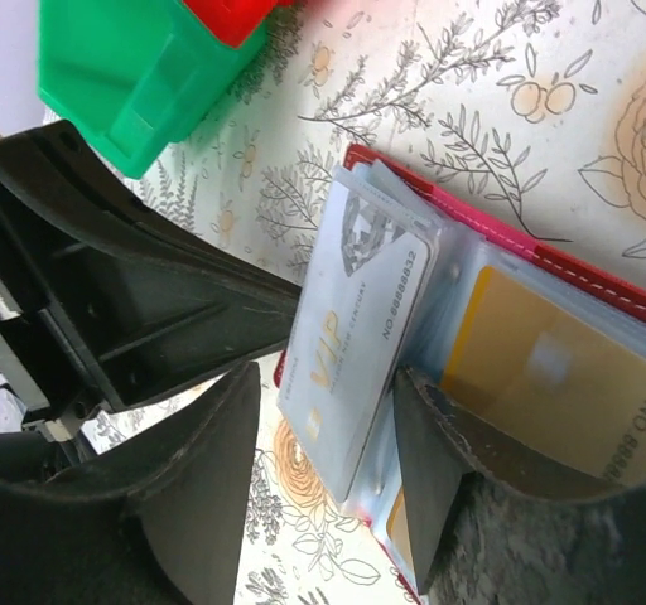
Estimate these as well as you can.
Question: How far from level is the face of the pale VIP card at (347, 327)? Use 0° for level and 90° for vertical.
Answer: 6 degrees

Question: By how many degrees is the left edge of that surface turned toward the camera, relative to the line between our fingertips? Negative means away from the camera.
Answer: -55

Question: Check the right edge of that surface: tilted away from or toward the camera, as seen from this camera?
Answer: toward

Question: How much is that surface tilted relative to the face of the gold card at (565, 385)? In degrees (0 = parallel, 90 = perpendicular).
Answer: 3 degrees

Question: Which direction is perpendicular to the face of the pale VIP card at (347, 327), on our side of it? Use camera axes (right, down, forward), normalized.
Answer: [-0.83, -0.01, -0.56]

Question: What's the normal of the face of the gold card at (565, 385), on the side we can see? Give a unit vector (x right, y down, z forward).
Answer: [-0.82, 0.04, -0.57]

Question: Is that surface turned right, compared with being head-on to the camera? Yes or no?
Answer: no

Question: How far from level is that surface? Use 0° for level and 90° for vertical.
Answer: 7 degrees

